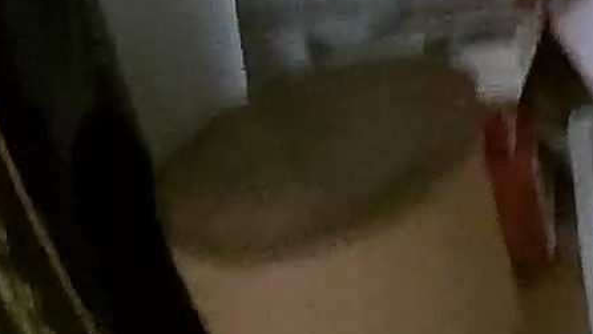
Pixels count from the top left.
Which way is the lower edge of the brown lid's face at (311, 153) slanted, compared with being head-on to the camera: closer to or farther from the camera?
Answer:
Closer to the camera.
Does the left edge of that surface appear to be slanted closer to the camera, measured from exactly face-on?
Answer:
No.
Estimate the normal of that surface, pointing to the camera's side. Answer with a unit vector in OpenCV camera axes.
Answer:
x=-0.31, y=-0.85, z=-0.42
